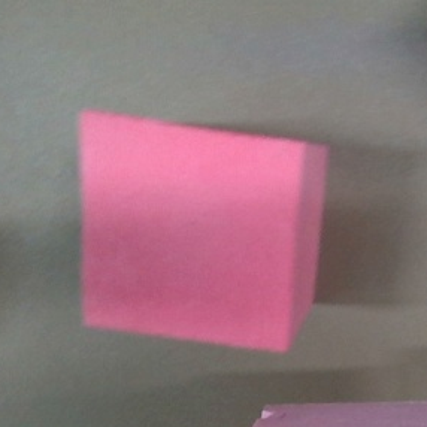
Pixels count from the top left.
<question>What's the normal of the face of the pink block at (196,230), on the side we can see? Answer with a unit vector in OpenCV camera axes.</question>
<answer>(-0.28, 0.14, -0.95)</answer>
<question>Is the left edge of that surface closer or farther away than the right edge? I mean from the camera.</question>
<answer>farther away</answer>
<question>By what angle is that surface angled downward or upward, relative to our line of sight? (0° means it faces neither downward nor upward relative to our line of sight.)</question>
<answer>10° downward</answer>
